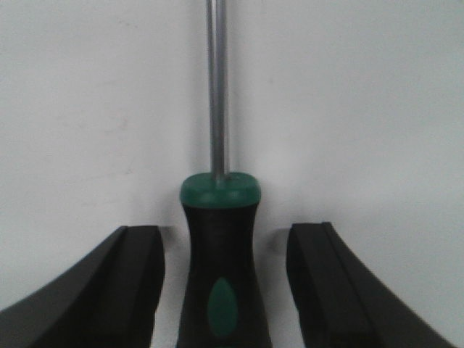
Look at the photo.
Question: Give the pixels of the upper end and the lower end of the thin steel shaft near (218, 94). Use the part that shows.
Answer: (216, 0) and (220, 180)

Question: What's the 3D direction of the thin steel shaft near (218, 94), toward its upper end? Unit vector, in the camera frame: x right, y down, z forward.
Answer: x=-0.02, y=-0.98, z=-0.19

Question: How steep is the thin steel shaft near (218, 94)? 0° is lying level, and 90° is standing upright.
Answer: 2 deg

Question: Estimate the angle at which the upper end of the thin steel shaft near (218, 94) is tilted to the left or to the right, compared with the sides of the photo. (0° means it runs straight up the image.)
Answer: left by 1 deg

